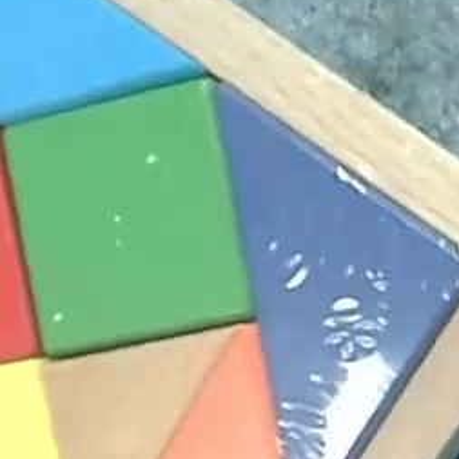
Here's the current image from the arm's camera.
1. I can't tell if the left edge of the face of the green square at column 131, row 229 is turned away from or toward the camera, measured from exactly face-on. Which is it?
Away from the camera
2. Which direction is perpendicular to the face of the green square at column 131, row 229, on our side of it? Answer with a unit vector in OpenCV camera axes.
x=-0.50, y=-0.06, z=-0.86
